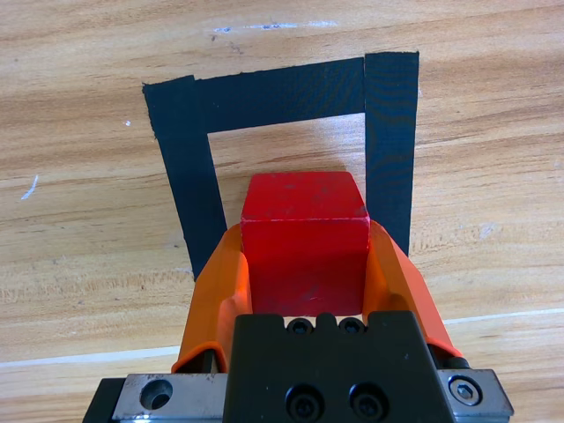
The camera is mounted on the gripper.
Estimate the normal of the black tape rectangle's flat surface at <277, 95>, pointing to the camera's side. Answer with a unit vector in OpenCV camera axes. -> (0.02, 0.42, -0.91)
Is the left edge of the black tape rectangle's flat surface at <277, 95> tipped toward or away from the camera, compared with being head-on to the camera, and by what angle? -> 0°.
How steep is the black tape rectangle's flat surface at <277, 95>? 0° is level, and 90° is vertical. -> 0°.
